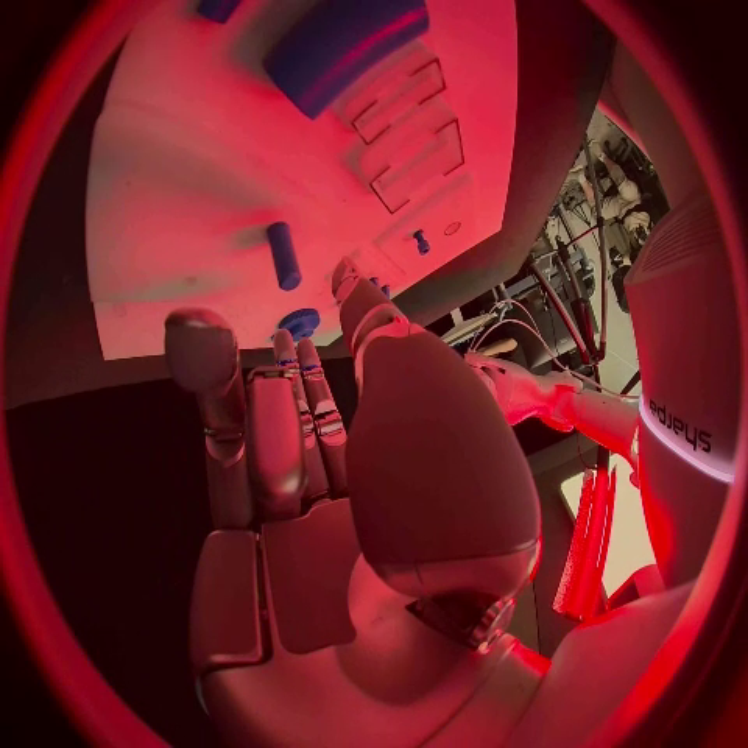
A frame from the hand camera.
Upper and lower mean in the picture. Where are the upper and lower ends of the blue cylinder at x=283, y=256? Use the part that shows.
x=276, y=222 and x=292, y=289
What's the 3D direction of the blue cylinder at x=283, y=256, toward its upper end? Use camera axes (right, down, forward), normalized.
x=-0.38, y=-0.92, z=0.08
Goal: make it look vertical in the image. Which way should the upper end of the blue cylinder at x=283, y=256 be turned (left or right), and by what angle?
turn it right by 14°
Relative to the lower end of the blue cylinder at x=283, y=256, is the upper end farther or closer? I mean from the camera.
farther
